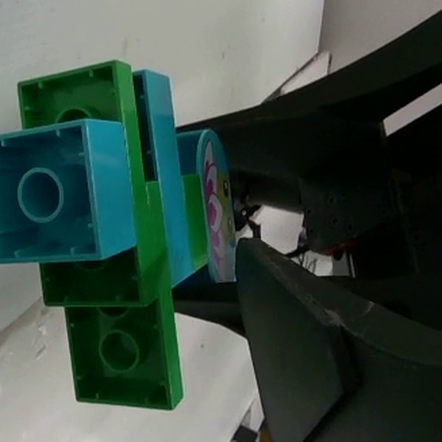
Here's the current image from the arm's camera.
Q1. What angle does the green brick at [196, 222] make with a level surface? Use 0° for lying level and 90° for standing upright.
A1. 20°

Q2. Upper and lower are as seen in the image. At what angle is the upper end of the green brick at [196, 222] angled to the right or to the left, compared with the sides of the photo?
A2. to the left by 6°

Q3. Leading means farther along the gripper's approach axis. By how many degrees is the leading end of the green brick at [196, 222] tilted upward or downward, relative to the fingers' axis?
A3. upward by 33°

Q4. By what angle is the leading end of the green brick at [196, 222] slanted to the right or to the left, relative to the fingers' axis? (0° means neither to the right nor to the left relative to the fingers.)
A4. to the left by 6°

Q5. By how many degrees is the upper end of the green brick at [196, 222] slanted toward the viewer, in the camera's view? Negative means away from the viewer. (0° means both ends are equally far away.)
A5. -2

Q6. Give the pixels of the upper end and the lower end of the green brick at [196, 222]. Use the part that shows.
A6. [191, 174] and [201, 270]

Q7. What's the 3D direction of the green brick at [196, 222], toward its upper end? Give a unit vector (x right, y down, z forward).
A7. (-0.10, -0.99, 0.02)

